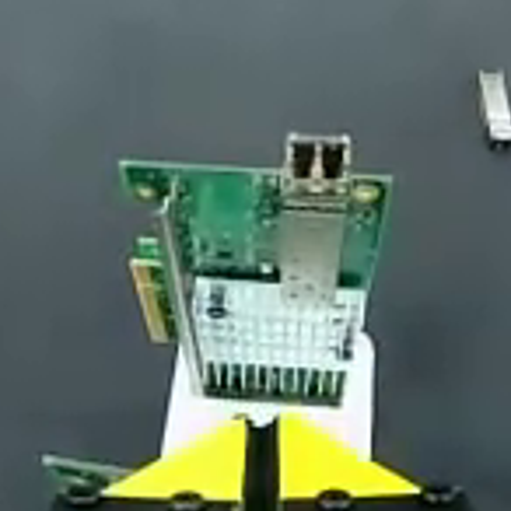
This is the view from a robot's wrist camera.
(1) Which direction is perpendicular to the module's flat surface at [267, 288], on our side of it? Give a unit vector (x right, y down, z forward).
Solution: (-0.13, 0.82, -0.55)
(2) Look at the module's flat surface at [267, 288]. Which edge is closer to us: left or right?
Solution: The right edge
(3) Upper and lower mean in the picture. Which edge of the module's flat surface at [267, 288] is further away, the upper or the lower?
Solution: The lower edge
